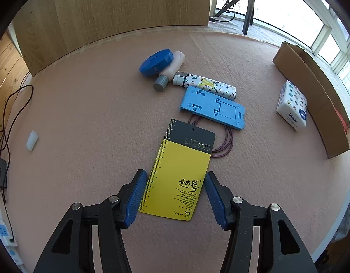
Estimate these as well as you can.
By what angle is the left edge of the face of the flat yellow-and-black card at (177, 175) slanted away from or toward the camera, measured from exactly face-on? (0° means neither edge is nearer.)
Toward by 3 deg
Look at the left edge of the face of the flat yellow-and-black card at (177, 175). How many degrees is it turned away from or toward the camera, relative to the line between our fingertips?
Toward by 1 deg
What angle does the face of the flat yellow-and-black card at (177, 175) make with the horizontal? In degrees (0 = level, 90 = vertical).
3 deg
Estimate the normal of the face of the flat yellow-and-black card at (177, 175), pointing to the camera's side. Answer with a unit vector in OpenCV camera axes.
(0.03, -0.33, -0.94)
